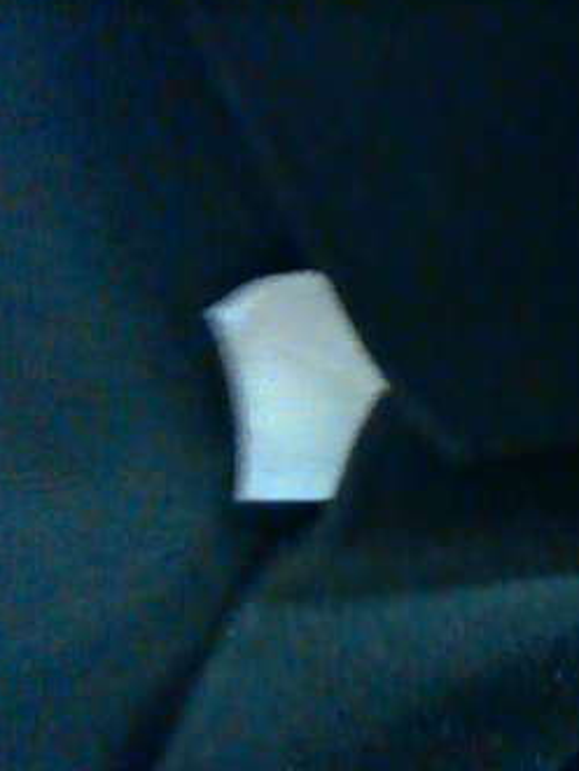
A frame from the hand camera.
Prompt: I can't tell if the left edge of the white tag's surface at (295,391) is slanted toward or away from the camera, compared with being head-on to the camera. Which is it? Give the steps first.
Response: Normal (right, down, forward): x=-0.28, y=0.44, z=-0.86
Result: Away

